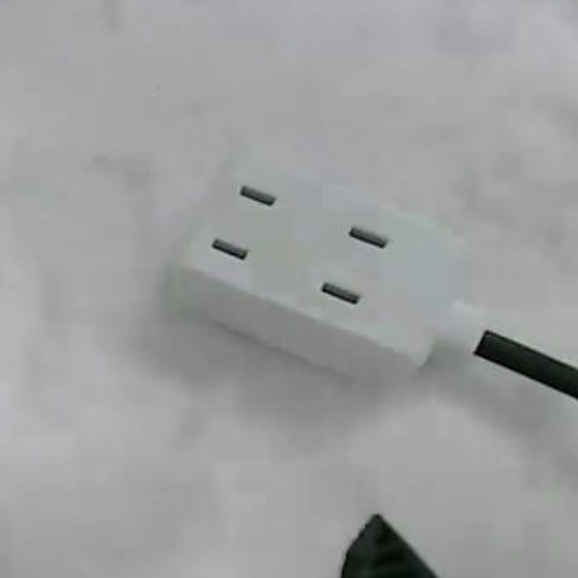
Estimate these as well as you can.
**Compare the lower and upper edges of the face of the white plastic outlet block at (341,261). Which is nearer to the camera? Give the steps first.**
Normal (right, down, forward): [0.10, -0.34, -0.93]
Result: the lower edge

